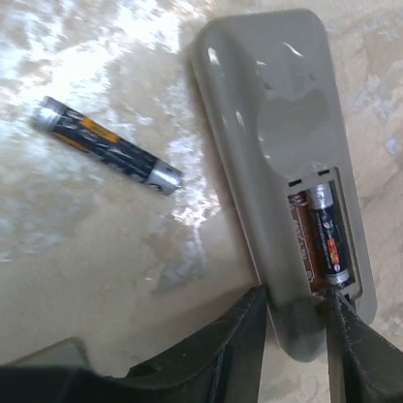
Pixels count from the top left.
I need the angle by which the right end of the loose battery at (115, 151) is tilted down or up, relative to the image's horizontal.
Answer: down by 29°
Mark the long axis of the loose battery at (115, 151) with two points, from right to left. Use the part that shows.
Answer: (180, 187) and (36, 108)
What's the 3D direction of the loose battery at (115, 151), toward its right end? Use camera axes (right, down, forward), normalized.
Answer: x=0.84, y=0.46, z=0.29
